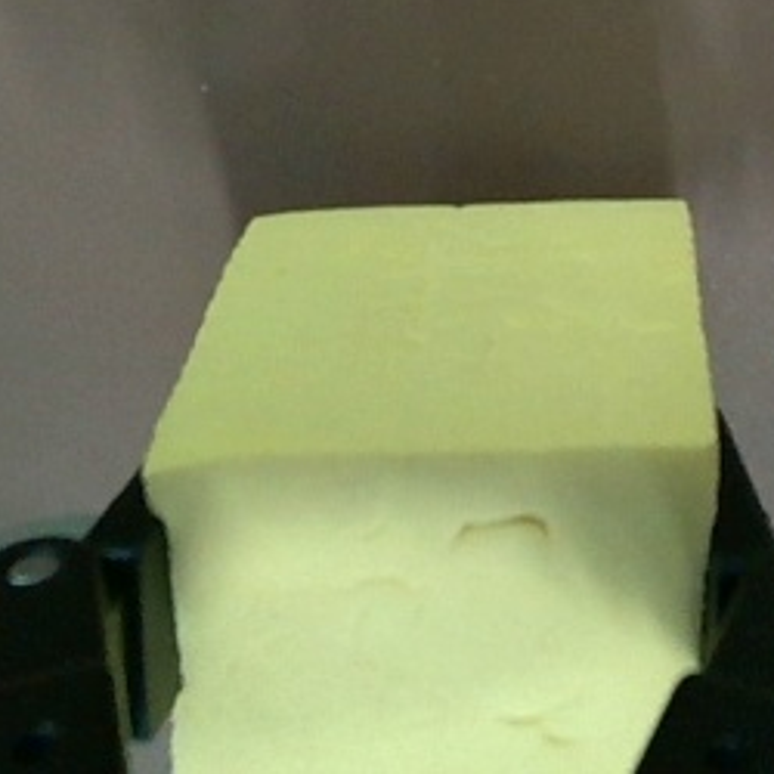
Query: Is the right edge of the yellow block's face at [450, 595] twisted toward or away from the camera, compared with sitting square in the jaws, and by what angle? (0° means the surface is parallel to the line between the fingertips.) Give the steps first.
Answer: Normal (right, down, forward): (-0.14, 0.47, -0.87)
Line between the fingertips: (0.99, 0.00, -0.12)
Result: 2° toward
